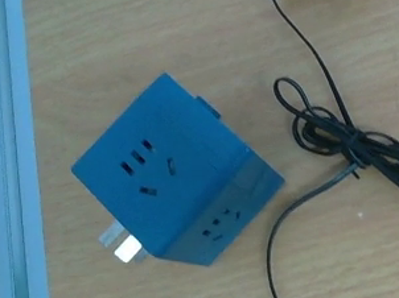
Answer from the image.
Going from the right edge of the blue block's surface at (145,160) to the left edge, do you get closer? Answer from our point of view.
no

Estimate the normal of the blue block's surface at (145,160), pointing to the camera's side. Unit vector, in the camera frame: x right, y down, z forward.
(-0.39, -0.27, -0.88)

